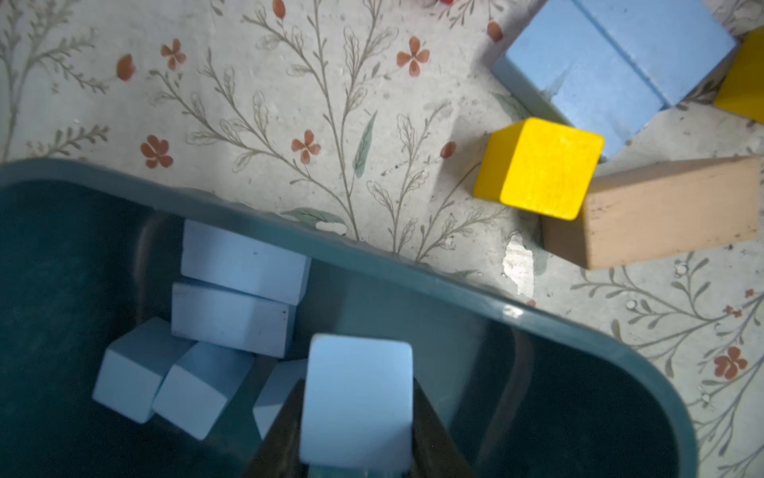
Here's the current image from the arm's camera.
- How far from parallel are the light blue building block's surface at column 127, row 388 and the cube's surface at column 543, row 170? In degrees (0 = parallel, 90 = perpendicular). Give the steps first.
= Normal (right, down, forward): [0.03, 0.14, -0.99]
Other normal: [-0.01, 0.20, -0.98]
Result: 5 degrees
